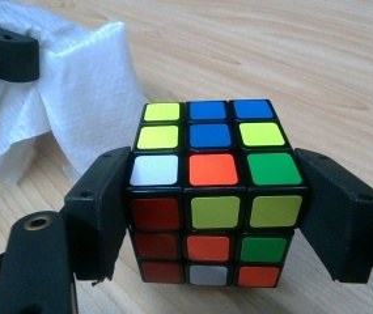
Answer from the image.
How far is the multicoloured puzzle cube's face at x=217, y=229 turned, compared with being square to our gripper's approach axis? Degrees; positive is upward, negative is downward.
-20
